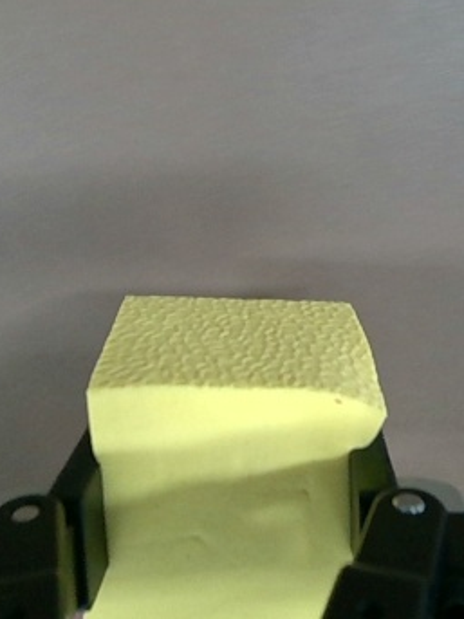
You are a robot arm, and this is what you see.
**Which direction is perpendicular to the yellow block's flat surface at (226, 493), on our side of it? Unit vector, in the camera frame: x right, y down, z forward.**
(0.00, 0.37, -0.93)

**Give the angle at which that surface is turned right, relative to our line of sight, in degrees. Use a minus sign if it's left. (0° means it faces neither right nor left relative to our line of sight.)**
0

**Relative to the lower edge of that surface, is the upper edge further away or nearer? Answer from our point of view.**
nearer

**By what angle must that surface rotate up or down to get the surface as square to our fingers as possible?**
turn it 6 degrees up

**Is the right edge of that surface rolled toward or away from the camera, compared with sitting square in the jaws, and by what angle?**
3 degrees away

